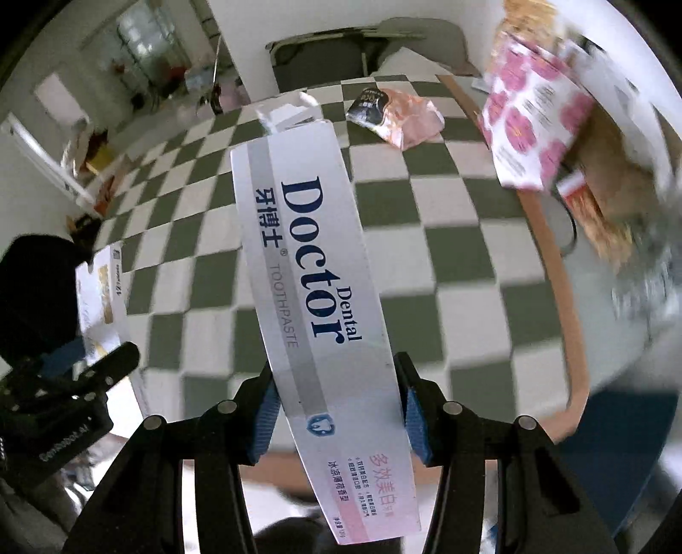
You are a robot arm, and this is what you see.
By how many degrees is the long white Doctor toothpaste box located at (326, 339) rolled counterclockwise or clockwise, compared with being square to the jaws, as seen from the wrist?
14 deg CCW
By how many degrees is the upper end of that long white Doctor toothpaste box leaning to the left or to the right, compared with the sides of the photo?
14 deg left
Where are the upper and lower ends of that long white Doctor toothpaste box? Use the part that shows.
(278, 128) and (384, 542)
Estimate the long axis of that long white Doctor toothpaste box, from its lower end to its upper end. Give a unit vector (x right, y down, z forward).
x=-0.23, y=-0.97, z=0.00
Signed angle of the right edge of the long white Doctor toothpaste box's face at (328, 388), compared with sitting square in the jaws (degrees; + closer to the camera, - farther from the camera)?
1
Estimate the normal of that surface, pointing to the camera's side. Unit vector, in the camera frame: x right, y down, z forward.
x=0.00, y=-0.02, z=-1.00
